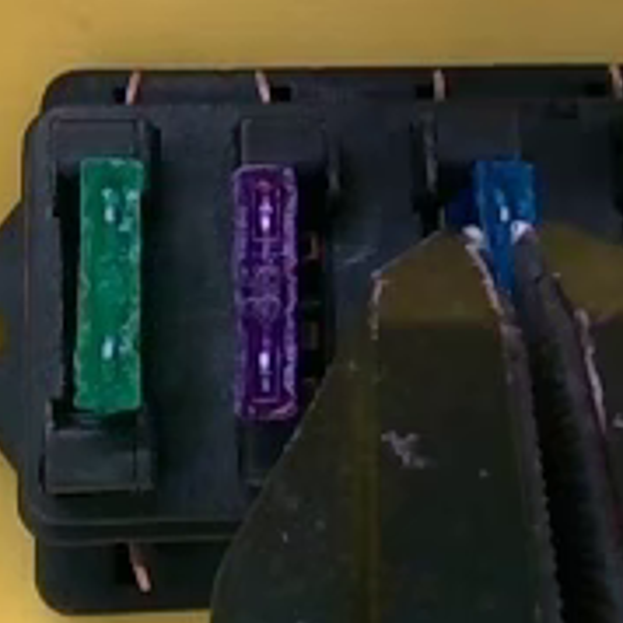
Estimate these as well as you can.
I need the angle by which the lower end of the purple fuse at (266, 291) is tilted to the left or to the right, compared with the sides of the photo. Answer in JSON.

{"direction": "none", "degrees": 0}

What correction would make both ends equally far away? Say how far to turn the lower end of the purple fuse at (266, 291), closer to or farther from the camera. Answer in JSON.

{"turn": "farther", "degrees": 4}

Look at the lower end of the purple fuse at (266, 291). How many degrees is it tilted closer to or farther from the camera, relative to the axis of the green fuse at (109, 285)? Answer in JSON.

{"direction": "farther", "degrees": 4}

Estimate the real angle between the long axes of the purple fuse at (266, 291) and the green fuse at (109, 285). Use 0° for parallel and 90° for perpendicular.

4°

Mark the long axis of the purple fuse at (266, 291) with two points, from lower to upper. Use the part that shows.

(266, 418) and (267, 166)

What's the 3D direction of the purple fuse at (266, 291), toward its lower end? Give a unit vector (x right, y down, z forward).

(0.01, 1.00, -0.05)

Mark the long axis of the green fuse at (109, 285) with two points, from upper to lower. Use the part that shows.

(114, 158) and (105, 414)

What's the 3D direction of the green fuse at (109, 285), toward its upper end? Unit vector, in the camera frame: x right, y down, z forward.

(0.00, -0.99, 0.11)

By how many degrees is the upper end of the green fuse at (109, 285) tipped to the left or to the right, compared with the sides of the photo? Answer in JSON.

{"direction": "right", "degrees": 2}

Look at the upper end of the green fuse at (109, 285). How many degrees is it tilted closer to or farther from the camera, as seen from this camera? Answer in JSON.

{"direction": "farther", "degrees": 8}

